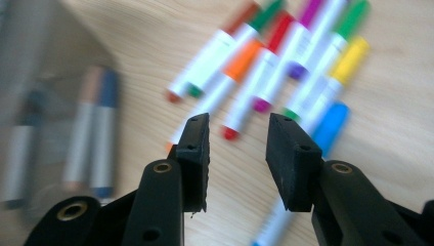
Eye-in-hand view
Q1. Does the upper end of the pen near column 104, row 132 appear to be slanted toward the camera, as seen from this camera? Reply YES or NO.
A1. NO

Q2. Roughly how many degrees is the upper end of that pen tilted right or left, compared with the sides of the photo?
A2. Right by 5 deg

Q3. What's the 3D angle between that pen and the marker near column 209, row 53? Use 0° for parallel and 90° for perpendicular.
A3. 50 deg

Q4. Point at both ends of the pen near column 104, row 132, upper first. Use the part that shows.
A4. column 110, row 69 and column 99, row 198

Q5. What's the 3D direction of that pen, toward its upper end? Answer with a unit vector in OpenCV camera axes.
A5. (-0.07, -0.95, 0.30)

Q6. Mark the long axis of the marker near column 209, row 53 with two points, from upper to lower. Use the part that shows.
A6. column 256, row 3 and column 166, row 97

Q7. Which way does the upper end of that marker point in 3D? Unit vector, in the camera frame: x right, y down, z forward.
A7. (0.69, -0.73, 0.02)

